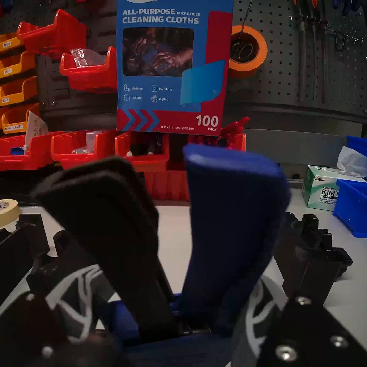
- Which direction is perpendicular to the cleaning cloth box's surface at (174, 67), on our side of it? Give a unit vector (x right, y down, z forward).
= [0.01, 0.34, -0.94]
